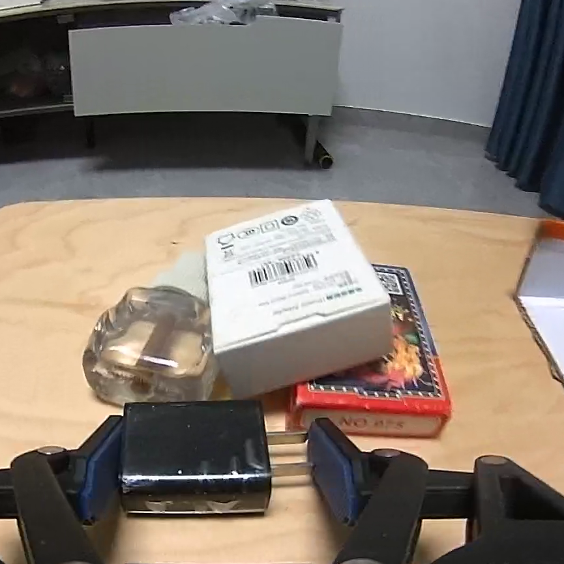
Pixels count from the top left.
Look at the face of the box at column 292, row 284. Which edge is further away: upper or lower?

upper

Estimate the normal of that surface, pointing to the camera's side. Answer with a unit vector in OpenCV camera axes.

x=-0.12, y=-0.78, z=-0.62

